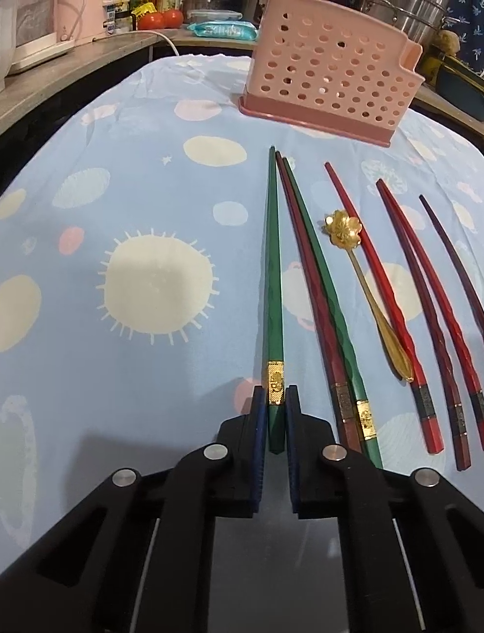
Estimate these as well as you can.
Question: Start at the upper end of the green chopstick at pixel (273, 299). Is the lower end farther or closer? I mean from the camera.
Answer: Closer

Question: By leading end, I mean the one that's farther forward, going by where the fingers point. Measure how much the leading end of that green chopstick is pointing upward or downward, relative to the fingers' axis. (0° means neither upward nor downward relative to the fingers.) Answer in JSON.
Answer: {"direction": "up", "degrees": 44}

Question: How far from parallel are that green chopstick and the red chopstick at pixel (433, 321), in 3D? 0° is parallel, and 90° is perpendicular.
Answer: 3°

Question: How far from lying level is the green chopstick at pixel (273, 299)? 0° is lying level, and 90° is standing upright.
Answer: 2°

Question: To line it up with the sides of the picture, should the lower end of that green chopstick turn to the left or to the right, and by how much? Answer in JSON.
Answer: {"turn": "left", "degrees": 1}

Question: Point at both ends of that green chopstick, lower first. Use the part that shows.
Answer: (276, 453) and (271, 146)

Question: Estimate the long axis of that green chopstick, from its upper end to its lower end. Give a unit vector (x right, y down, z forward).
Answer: x=-0.04, y=0.86, z=-0.51

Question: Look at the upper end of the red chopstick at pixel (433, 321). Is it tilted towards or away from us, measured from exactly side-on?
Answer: Away

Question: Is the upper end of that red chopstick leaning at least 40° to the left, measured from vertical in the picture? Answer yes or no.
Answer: No

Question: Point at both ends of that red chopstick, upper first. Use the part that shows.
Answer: (378, 180) and (463, 470)

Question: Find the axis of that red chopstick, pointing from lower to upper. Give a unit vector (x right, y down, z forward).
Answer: x=0.00, y=-0.88, z=0.48

